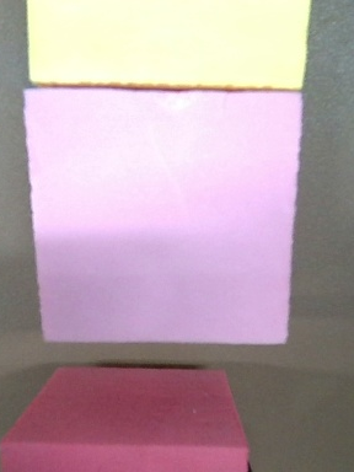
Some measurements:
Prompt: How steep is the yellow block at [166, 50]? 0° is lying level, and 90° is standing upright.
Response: 2 degrees

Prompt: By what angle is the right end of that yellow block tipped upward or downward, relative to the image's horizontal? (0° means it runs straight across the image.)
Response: 1 degree down

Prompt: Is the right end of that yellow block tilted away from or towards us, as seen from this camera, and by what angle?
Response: 1 degree away

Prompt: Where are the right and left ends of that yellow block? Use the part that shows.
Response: [306, 53] and [27, 48]

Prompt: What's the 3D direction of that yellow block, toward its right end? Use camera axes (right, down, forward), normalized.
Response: x=1.00, y=0.01, z=0.04

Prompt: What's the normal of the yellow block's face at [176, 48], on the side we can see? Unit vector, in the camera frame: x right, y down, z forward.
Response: x=0.04, y=0.21, z=-0.98

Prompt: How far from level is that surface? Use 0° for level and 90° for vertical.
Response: 4 degrees

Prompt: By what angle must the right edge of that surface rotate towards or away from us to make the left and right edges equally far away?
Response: Turn it 2 degrees towards us

